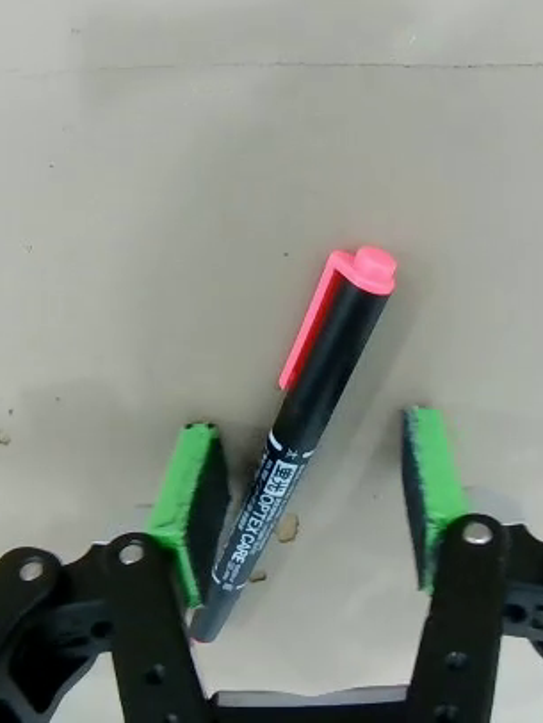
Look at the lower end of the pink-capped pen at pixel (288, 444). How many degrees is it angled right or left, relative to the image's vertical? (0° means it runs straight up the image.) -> Left by 24 deg.
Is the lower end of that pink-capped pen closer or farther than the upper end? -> Farther.
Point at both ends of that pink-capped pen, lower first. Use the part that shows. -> (201, 641) and (373, 245)
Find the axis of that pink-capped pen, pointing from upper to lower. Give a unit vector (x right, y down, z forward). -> x=-0.30, y=0.79, z=0.53
